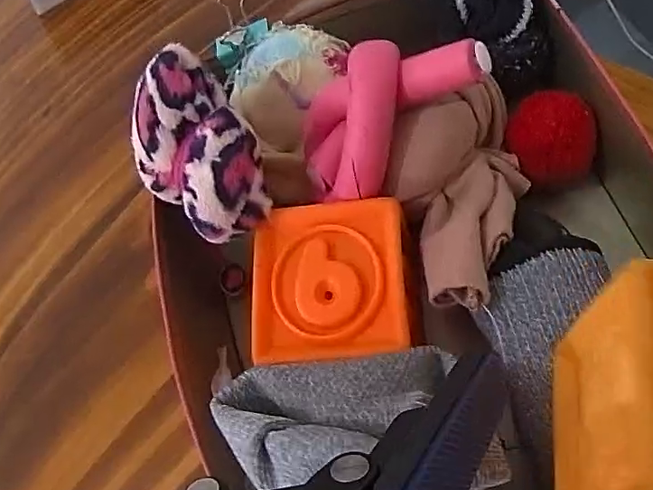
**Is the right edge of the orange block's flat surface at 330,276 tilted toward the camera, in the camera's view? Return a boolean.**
True

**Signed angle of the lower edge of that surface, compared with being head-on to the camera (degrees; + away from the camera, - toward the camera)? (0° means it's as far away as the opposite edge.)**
-22

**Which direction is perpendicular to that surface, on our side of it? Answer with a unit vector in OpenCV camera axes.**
x=-0.29, y=-0.41, z=-0.87

